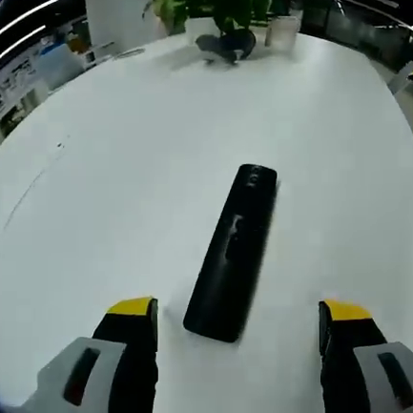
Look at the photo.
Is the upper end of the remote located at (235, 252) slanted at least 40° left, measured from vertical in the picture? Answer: Nope
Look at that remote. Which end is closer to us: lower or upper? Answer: Lower
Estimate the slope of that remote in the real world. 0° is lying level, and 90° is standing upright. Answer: 2°
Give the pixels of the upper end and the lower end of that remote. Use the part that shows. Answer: (260, 165) and (210, 338)
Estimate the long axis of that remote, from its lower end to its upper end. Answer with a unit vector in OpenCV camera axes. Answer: [0.34, -0.83, 0.45]
